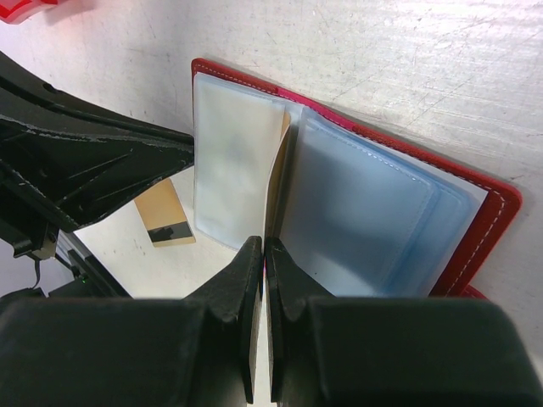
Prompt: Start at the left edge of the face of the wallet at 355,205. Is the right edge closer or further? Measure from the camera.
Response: Closer.

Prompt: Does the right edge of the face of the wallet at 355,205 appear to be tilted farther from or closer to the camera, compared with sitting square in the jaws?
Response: Closer.

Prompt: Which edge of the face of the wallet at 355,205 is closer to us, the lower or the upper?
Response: Upper.

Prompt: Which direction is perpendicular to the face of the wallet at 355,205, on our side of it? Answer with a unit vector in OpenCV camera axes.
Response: (-0.69, 0.28, -0.67)

